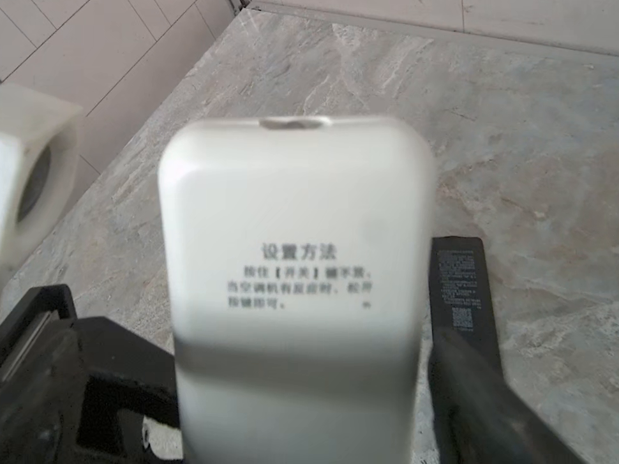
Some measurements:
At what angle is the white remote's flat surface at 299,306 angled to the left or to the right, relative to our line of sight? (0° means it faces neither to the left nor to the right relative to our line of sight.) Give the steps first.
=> Normal (right, down, forward): (0.06, 0.51, -0.85)
Result: Right by 3°.
